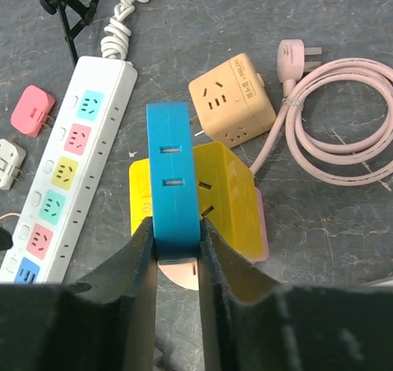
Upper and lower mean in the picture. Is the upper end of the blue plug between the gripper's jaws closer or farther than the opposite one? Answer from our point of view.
farther

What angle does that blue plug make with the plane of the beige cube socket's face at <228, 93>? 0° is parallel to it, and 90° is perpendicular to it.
0°

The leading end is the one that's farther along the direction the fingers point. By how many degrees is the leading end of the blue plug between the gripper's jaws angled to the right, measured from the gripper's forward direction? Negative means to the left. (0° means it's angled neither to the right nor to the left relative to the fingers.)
-5

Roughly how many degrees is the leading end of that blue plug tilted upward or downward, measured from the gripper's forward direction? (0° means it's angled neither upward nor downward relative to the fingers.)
26° up

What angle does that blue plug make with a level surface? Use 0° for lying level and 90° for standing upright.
2°

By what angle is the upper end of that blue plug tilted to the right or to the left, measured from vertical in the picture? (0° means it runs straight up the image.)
4° left

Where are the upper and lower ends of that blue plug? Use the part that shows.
<167, 102> and <179, 262>

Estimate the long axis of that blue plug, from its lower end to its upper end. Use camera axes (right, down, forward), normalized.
x=-0.09, y=-0.97, z=0.22

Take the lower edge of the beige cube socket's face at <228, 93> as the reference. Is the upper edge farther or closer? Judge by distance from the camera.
farther

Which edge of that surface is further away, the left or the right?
left

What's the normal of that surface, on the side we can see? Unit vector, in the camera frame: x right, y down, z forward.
x=-0.43, y=-0.17, z=-0.89

